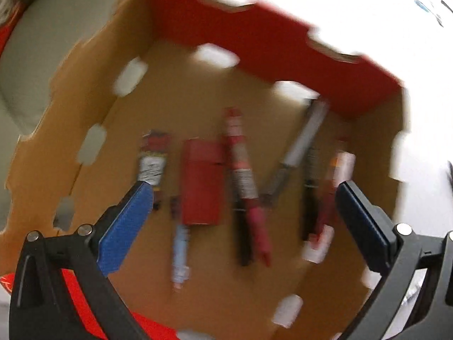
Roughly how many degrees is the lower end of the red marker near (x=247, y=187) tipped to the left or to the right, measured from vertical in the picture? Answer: right by 14°
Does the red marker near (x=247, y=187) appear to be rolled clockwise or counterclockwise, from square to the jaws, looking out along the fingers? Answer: CCW
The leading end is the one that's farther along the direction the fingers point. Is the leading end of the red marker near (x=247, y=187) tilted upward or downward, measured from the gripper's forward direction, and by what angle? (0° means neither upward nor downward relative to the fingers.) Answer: up by 56°
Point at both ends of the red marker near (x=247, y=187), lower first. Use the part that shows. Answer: (x=268, y=266) and (x=227, y=108)
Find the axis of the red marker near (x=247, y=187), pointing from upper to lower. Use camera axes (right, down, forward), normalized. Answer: (0.22, 0.97, -0.12)
